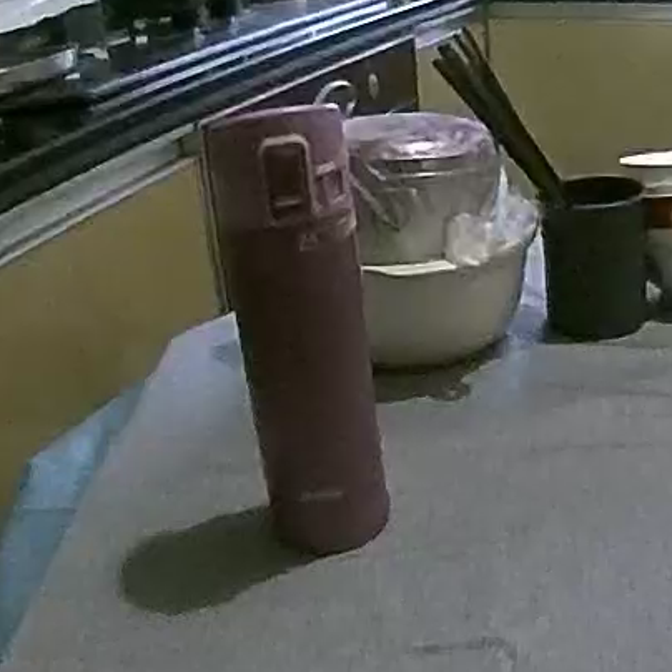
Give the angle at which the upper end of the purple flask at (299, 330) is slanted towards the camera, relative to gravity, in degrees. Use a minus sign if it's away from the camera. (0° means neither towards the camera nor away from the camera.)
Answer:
1
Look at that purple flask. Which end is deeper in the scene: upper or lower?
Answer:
the lower end
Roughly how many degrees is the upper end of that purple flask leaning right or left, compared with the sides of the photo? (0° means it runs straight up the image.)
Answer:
10° left
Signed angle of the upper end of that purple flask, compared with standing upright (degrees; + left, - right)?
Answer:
1
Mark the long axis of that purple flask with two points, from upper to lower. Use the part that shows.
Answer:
(263, 107) and (339, 553)
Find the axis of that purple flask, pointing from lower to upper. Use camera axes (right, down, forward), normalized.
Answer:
[-0.14, -0.90, -0.42]
